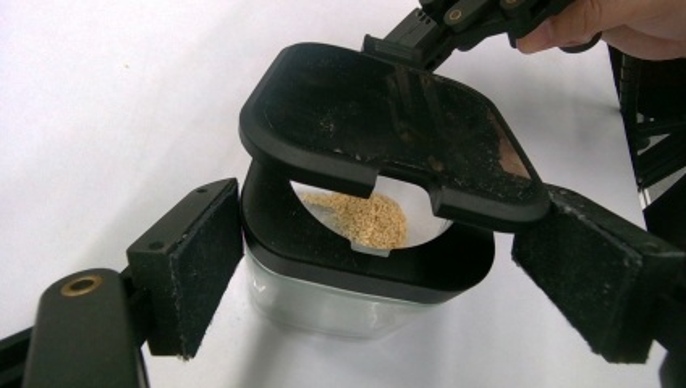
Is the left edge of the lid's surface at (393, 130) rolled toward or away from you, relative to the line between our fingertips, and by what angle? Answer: 12 degrees toward
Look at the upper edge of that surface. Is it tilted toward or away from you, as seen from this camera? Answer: away
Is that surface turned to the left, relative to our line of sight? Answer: no
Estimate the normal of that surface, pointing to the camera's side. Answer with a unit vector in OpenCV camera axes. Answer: [0.22, -0.64, -0.73]
